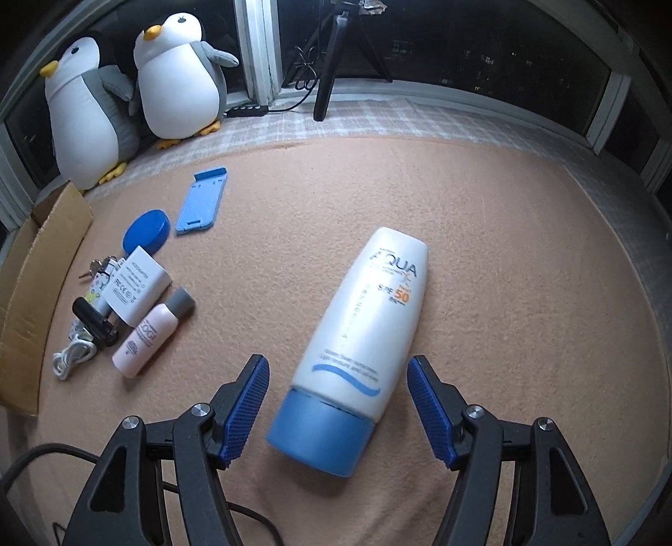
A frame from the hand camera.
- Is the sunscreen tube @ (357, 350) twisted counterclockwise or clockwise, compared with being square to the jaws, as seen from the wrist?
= Clockwise
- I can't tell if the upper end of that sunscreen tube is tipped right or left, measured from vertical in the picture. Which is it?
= Right
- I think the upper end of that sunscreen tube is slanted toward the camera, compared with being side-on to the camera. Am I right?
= No
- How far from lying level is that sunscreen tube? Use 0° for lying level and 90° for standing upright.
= 3°
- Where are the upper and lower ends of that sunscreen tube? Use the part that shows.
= (404, 234) and (305, 463)
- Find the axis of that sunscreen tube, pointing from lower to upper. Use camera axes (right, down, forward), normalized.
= (0.40, -0.73, 0.55)
